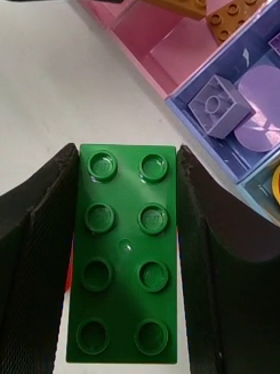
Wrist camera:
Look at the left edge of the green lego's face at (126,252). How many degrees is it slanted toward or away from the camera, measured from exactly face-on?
Away from the camera by 2°.

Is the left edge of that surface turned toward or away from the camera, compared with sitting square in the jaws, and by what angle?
0°.

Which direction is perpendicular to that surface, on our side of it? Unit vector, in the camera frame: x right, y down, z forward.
[-0.01, -0.18, -0.98]

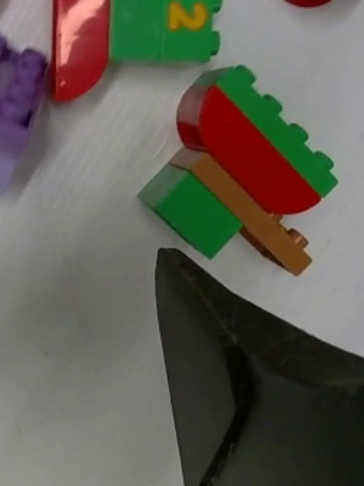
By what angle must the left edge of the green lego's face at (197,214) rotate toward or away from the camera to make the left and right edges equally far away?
Turn it away from the camera by 17°.

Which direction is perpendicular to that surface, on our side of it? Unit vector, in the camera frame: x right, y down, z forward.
[0.27, 0.23, -0.94]

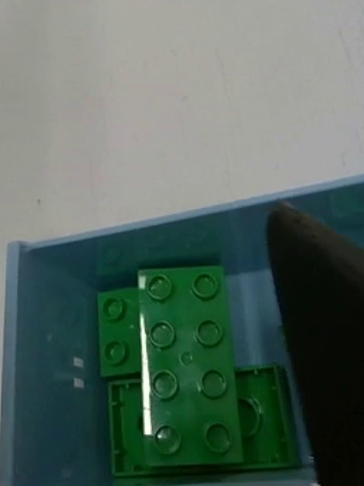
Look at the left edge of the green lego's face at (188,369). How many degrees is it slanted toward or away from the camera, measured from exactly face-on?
Away from the camera by 4°.

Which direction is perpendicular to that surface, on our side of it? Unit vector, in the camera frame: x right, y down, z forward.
[-0.08, -0.26, -0.96]

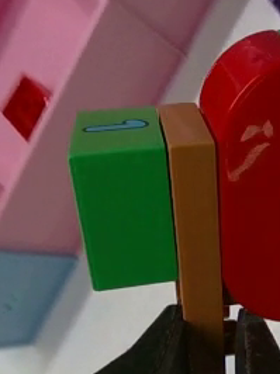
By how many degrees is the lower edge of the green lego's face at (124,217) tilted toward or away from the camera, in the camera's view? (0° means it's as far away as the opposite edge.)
Away from the camera by 26°.

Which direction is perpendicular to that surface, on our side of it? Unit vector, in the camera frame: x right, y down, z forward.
[0.03, 0.39, -0.92]

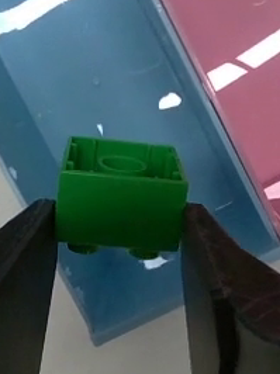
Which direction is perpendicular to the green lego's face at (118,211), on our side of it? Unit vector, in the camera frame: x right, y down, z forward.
[0.00, 0.36, -0.93]

